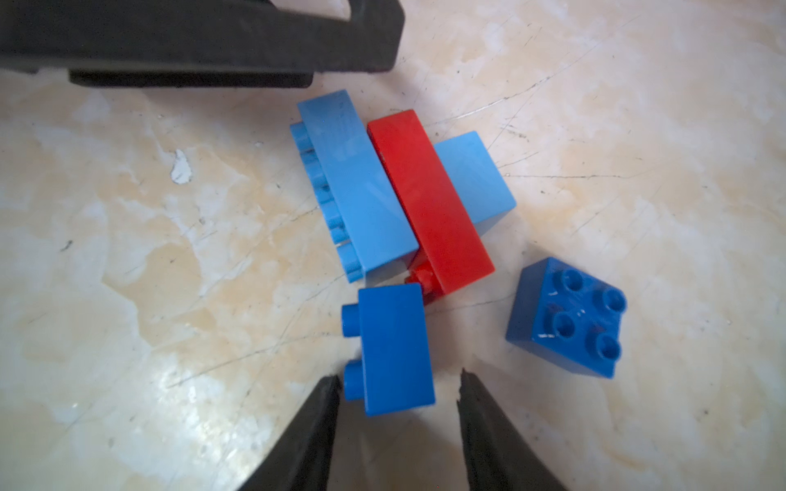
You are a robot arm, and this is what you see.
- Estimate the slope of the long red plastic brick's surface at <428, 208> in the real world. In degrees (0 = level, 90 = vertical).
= 1°
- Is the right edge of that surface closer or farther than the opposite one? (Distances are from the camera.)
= farther
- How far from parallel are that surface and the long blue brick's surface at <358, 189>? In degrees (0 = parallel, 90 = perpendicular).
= 1°
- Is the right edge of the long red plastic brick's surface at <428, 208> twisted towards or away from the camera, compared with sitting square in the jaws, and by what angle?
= away by 7°
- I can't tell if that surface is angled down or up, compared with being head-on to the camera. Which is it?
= up
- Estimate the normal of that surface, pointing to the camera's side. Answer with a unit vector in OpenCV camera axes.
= x=0.10, y=-0.30, z=-0.95
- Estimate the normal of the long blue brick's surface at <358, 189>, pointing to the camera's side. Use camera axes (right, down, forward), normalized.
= x=0.09, y=-0.31, z=-0.95
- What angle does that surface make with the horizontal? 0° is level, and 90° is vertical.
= 1°
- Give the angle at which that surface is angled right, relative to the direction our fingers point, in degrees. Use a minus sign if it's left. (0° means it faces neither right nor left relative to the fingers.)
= 8
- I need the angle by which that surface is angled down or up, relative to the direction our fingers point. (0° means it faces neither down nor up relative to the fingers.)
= up by 45°
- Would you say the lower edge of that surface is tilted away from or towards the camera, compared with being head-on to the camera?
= towards
